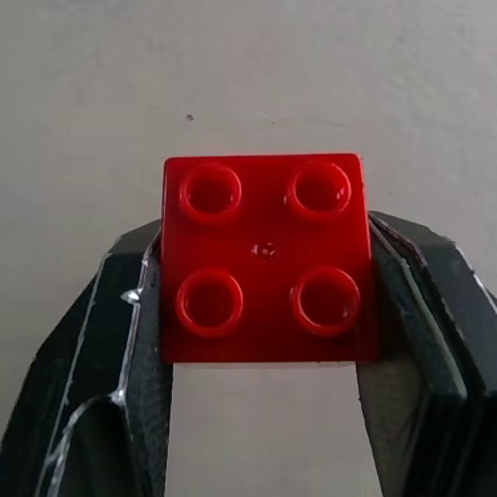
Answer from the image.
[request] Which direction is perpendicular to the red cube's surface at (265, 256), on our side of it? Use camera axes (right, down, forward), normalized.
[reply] x=-0.03, y=-0.19, z=-0.98
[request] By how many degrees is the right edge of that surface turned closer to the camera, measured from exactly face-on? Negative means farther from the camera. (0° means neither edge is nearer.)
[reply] 0
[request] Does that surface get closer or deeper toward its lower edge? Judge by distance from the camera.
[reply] Closer
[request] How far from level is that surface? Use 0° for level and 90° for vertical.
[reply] 9°
